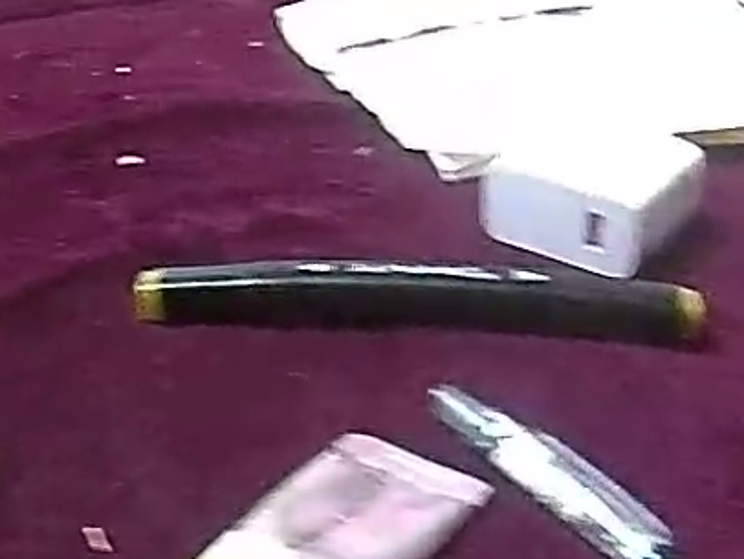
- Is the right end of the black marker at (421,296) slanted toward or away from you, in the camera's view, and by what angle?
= 2 degrees toward
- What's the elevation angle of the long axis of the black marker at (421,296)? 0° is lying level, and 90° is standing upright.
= 0 degrees
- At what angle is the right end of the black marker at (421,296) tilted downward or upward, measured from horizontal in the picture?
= 2 degrees down
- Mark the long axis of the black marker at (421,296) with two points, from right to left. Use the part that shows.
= (708,322) and (132,298)
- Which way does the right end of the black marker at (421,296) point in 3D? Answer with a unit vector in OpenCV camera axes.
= [1.00, 0.01, -0.07]
